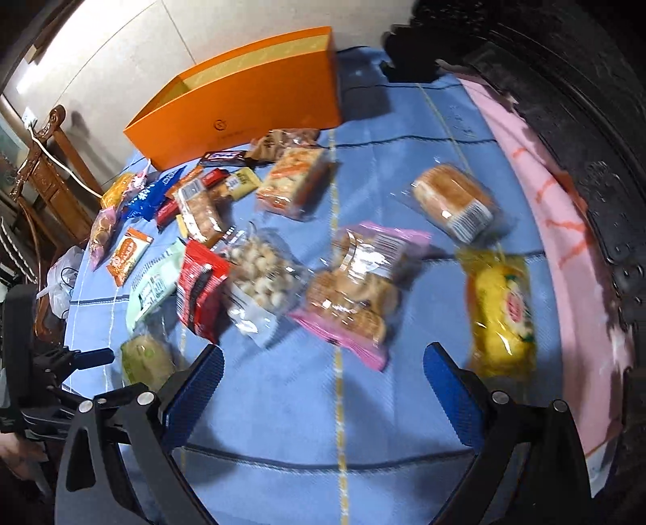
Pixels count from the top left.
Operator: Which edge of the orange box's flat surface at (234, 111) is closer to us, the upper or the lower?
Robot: upper
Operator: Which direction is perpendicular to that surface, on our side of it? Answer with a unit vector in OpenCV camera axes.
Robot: x=-0.04, y=0.91, z=-0.42
